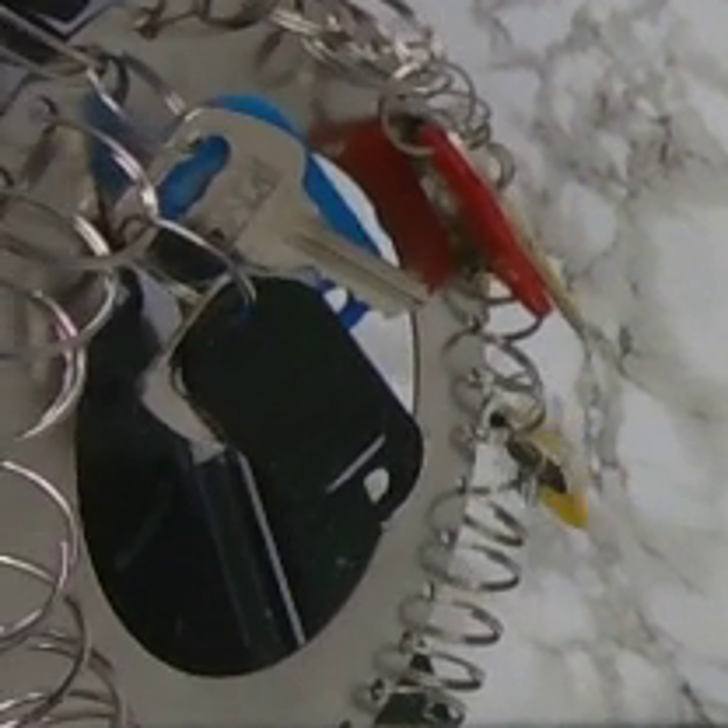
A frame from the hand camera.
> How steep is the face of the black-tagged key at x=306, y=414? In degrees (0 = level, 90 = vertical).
72°.
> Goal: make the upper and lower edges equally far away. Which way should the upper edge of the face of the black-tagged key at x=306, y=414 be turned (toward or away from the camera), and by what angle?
Turn it 2° toward the camera.
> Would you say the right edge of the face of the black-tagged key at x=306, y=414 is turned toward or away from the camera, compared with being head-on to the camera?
Away.
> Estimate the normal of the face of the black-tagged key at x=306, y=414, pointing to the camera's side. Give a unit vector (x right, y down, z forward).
(0.62, -0.05, -0.78)
